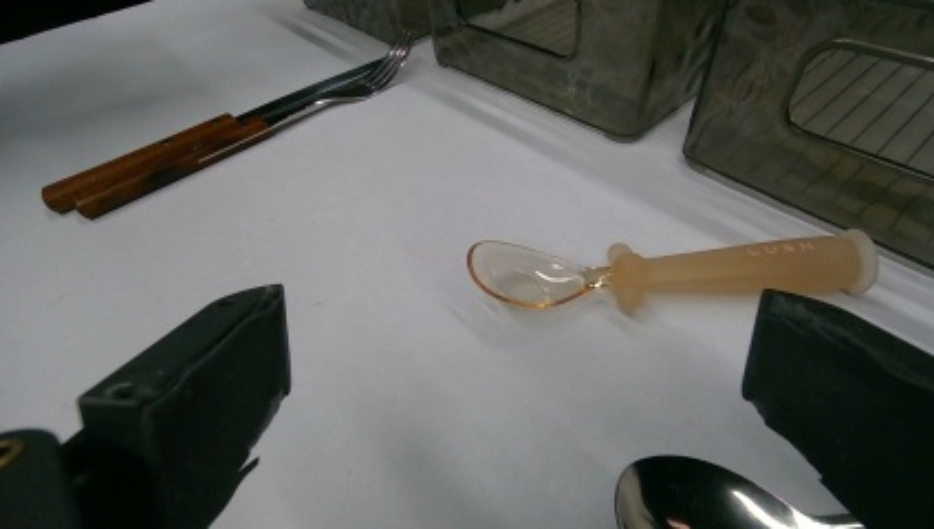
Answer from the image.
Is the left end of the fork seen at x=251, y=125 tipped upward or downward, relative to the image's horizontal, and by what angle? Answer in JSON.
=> {"direction": "down", "degrees": 22}
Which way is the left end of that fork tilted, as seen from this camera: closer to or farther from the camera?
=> Closer.
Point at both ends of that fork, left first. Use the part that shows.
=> x=49, y=207 and x=418, y=57
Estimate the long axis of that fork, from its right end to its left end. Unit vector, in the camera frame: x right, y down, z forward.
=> (-0.77, 0.50, -0.40)
